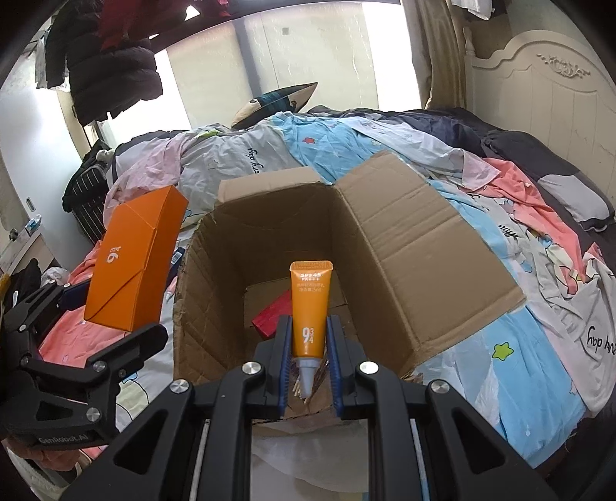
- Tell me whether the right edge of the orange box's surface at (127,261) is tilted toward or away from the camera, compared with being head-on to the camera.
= toward
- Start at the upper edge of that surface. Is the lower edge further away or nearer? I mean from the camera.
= nearer
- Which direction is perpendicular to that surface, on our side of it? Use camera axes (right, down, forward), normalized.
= x=-0.20, y=-0.43, z=-0.88
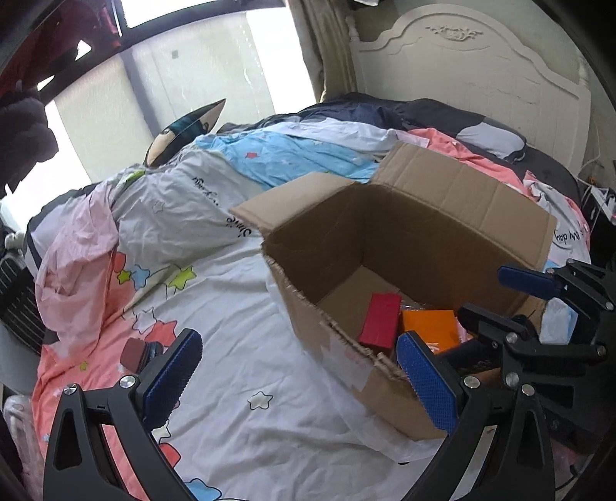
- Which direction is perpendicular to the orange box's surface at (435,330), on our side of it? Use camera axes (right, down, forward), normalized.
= x=-0.13, y=-0.66, z=-0.74
